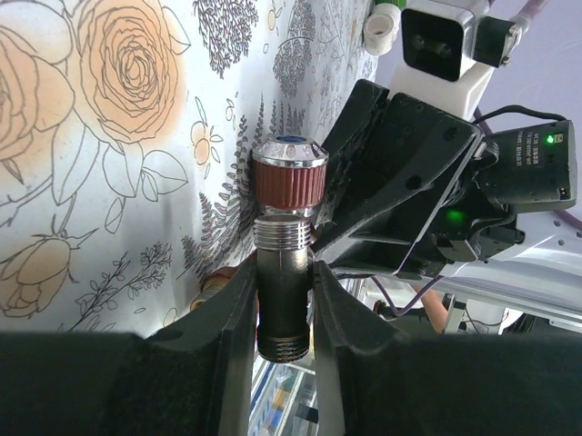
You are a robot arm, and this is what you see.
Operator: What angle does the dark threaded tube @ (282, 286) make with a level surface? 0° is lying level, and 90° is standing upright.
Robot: 12 degrees
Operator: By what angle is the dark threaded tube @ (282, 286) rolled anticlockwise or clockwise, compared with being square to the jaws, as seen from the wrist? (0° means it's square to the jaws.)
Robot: Anticlockwise by 3 degrees
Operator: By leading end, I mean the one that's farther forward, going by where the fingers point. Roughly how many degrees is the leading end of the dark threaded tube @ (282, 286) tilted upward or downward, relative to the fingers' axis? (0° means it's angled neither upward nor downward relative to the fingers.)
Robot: Up by 46 degrees
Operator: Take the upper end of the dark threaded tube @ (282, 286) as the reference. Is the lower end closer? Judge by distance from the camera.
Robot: Nope
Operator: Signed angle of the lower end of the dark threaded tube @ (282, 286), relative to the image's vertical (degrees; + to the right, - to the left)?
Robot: 2
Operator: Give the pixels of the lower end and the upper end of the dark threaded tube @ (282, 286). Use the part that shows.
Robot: (285, 362) and (280, 214)
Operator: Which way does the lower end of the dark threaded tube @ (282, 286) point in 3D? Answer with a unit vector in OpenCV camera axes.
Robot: (0.03, 1.00, 0.09)
